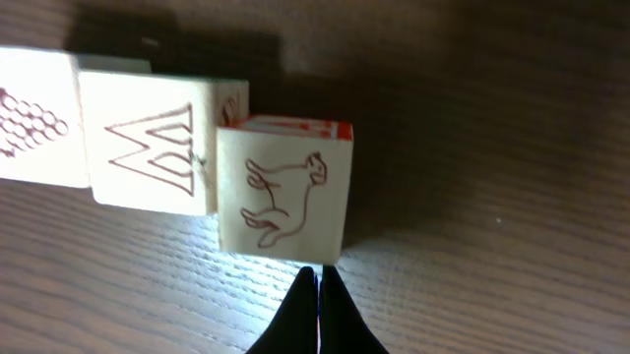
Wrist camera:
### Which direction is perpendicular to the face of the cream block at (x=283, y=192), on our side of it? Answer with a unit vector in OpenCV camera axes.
x=-0.05, y=0.28, z=-0.96

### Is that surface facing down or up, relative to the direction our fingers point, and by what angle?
8 degrees up

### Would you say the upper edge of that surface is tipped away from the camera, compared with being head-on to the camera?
No

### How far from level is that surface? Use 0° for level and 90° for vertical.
2 degrees

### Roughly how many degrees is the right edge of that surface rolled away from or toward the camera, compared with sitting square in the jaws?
3 degrees toward the camera

